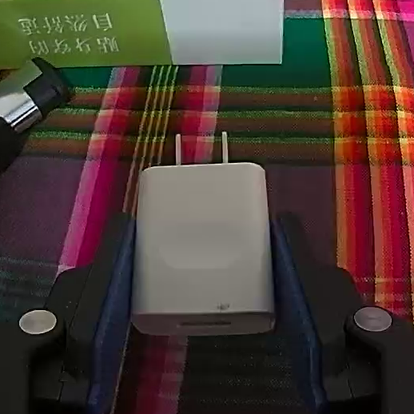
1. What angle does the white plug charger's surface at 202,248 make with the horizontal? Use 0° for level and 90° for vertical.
1 deg
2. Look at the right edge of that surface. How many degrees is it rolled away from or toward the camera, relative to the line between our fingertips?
toward by 5 deg
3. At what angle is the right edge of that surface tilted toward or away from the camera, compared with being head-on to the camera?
toward by 5 deg
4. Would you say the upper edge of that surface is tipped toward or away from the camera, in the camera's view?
away
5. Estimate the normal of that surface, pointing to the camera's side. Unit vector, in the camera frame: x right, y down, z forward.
[-0.08, -0.45, -0.89]
